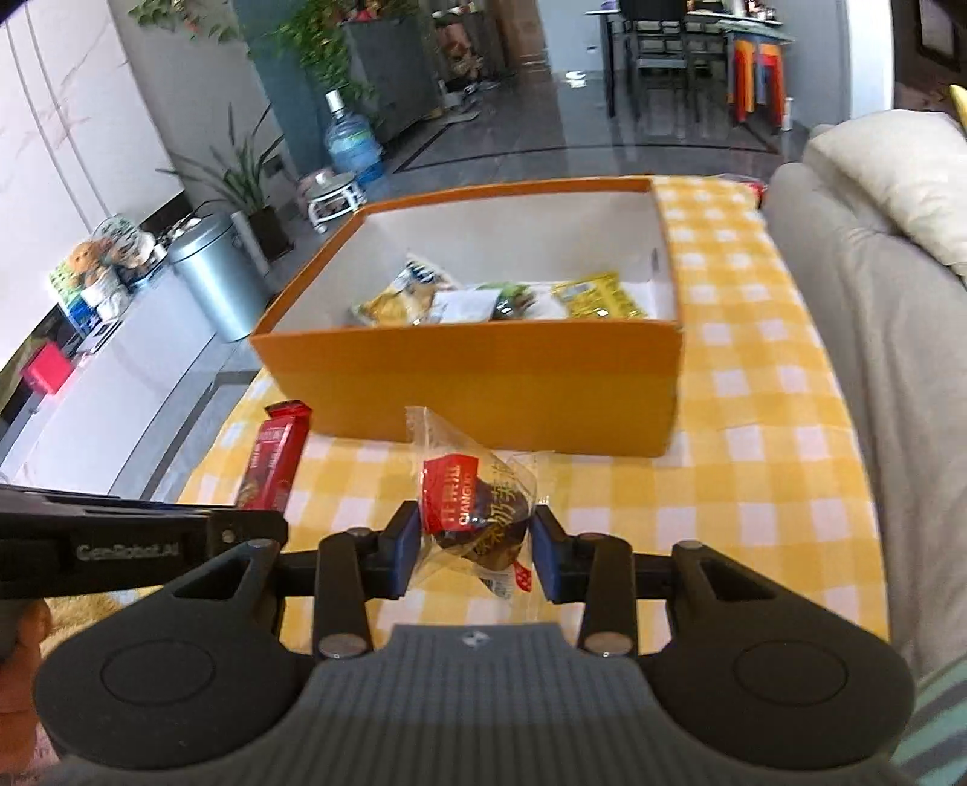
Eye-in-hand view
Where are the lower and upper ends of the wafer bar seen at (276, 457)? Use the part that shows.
(259, 516) and (294, 398)

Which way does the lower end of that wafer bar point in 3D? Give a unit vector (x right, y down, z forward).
x=-0.08, y=0.82, z=-0.56

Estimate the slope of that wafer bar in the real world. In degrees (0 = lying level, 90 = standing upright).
8°

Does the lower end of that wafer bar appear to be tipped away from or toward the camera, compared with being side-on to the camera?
toward the camera

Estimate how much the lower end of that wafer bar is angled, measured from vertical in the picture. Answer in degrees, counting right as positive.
-17

